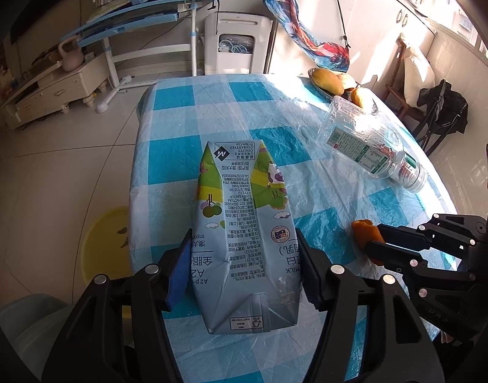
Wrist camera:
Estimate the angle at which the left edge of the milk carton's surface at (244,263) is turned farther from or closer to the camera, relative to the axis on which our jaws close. 0 degrees
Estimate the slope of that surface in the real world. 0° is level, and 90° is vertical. 7 degrees
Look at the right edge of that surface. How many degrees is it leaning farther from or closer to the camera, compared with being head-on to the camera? farther from the camera by 1 degree
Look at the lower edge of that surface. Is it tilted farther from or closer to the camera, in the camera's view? closer to the camera
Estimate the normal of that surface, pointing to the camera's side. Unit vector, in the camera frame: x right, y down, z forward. x=0.02, y=-0.55, z=-0.83
